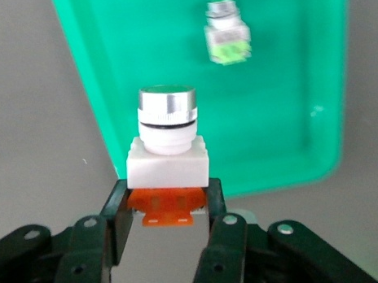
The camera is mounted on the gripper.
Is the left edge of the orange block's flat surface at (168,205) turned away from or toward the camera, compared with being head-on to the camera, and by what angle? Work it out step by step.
Normal (right, down, forward): x=0.06, y=0.15, z=-0.99
Result: 0 degrees
